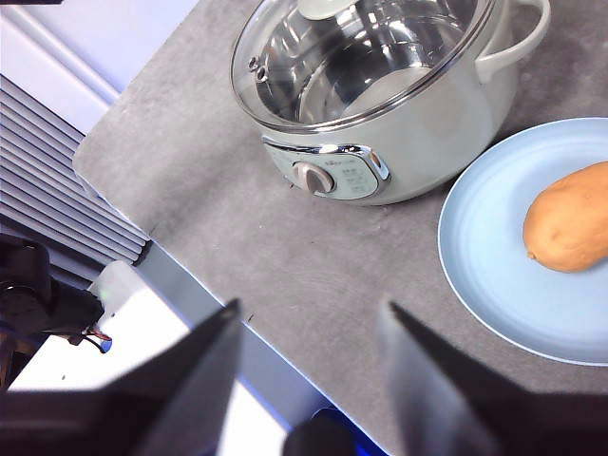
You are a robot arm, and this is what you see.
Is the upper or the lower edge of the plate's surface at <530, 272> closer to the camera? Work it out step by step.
Normal (right, down, forward): x=-0.45, y=-0.44, z=-0.78
Result: The lower edge.
